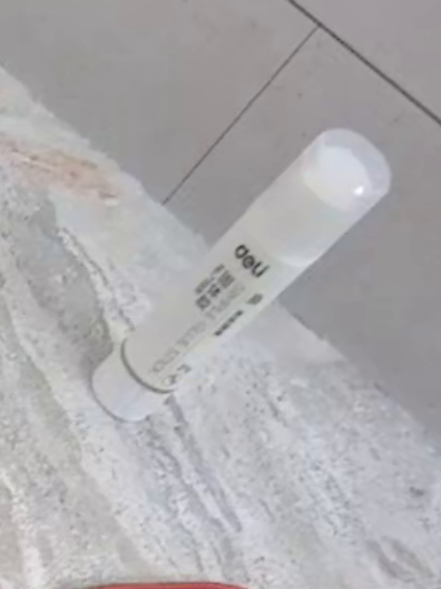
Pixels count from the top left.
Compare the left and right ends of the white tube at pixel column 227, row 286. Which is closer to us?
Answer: The right end.
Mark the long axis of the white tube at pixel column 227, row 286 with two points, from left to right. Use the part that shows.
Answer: column 103, row 405 and column 374, row 146
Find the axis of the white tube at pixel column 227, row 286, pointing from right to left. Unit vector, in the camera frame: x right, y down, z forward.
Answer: (-0.63, 0.61, 0.48)
